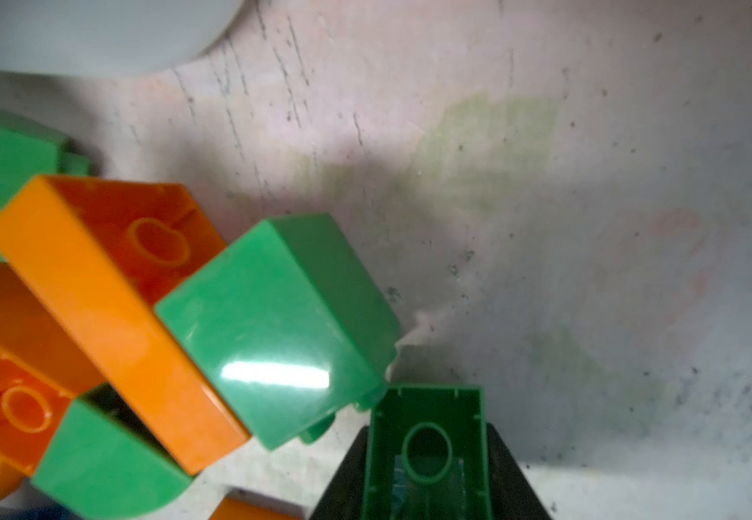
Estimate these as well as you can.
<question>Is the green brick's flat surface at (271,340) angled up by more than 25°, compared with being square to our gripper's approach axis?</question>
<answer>No.</answer>
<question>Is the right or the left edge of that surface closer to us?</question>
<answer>The right edge.</answer>
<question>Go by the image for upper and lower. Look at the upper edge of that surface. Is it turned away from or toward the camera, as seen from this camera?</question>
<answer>Toward the camera.</answer>
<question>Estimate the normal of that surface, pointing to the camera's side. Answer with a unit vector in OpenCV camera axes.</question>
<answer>[-0.20, 0.17, -0.96]</answer>
